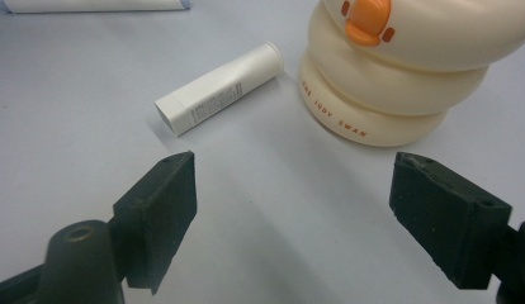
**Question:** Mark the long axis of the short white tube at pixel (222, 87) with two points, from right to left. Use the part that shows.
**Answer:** (279, 54) and (165, 121)

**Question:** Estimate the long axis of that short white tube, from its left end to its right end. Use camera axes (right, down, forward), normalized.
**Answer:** [0.77, -0.56, 0.31]

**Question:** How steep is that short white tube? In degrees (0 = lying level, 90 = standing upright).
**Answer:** 4°

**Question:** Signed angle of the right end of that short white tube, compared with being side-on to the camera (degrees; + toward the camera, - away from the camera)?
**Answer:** -19

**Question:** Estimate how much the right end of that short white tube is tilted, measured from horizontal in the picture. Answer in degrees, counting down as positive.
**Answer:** -30

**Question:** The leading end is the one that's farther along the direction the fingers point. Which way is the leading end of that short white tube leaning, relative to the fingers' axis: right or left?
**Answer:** right

